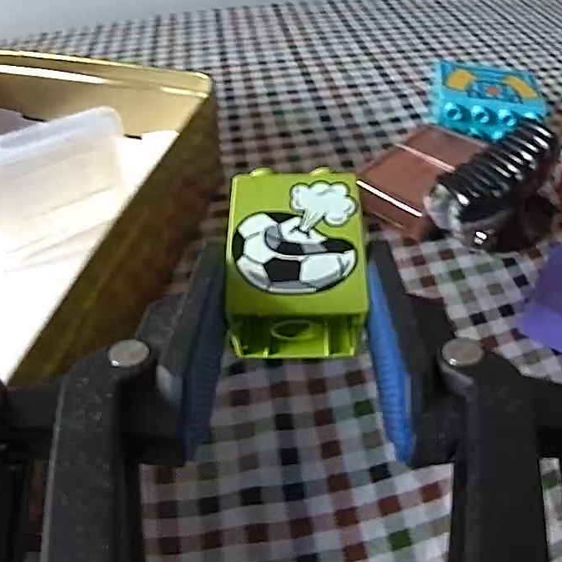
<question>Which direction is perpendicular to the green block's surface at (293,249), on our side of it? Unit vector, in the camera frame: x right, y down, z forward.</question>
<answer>(-0.02, -0.45, -0.89)</answer>
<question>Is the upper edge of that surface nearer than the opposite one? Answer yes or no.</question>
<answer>No</answer>
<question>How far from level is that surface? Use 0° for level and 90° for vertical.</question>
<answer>14 degrees</answer>
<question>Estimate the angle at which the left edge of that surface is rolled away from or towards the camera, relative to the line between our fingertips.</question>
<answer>1 degree away from the camera</answer>
